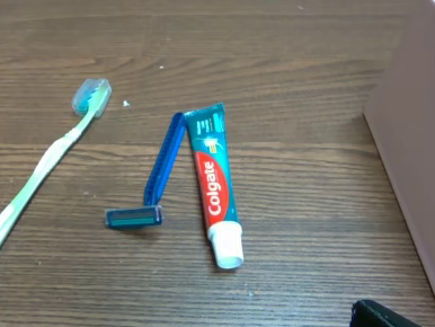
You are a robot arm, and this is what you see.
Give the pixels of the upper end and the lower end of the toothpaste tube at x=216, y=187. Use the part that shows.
x=202, y=106 and x=230, y=268
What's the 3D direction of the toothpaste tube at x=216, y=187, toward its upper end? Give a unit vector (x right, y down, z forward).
[-0.14, -0.74, 0.66]
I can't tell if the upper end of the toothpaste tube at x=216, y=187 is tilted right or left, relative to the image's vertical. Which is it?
Left
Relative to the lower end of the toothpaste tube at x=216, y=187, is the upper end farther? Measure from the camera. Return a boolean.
True
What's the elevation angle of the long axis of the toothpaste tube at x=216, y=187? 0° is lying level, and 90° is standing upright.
1°
